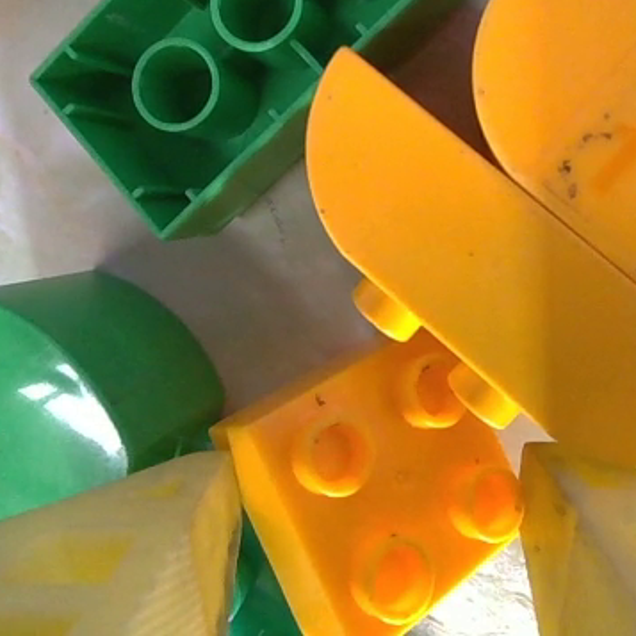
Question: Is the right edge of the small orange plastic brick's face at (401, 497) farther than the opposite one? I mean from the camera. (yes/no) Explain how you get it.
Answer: Normal (right, down, forward): [0.27, -0.17, -0.95]
Result: Yes.

